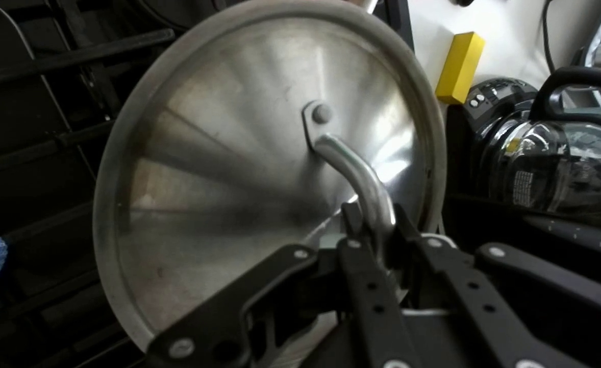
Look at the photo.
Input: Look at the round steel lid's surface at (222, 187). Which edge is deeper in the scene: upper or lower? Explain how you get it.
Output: Normal (right, down, forward): (0.21, 0.16, -0.96)
Result: the lower edge
